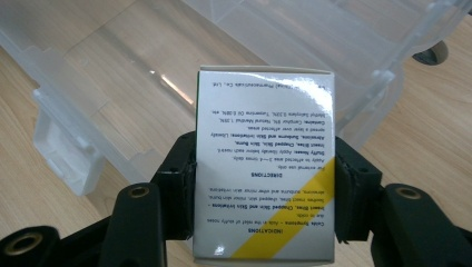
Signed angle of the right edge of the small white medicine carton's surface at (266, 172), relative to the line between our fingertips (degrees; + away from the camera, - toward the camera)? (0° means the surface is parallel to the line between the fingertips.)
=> -1
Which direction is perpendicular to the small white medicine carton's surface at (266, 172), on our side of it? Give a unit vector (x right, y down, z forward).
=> (-0.01, -0.10, -0.99)
